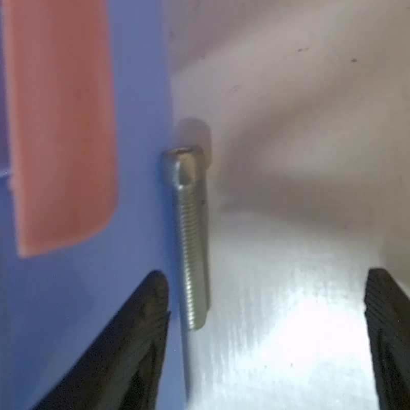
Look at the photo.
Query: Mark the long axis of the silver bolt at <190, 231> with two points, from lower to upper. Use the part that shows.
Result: <199, 328> and <183, 146>
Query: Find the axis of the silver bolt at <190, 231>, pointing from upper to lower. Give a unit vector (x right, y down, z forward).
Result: [0.11, 0.93, 0.34]
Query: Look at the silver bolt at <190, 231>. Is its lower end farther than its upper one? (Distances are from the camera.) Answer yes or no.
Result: Yes.
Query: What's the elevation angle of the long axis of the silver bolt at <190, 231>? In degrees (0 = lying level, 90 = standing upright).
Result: 3 deg.
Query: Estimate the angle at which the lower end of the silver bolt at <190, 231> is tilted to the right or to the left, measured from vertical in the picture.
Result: 5 deg right.
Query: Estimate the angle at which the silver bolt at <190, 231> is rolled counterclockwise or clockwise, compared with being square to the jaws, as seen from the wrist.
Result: 5 deg CCW.
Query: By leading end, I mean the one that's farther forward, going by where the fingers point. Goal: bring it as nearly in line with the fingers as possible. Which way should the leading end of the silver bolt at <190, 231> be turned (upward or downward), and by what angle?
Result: Turn it 67 deg down.
